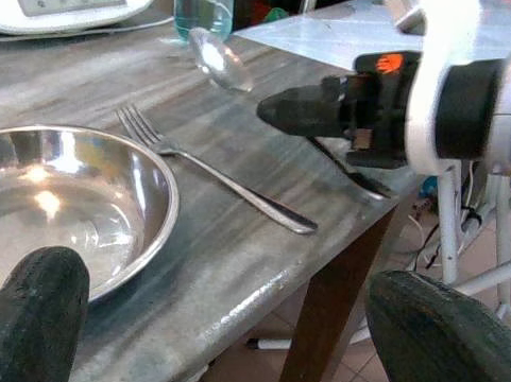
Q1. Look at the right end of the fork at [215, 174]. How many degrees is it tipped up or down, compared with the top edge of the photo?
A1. 31 degrees down

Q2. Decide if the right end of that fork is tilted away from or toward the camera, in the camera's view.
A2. Toward the camera

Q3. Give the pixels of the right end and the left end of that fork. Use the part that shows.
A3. [314, 233] and [114, 114]

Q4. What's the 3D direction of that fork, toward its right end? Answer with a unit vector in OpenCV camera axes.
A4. x=0.75, y=0.44, z=-0.50

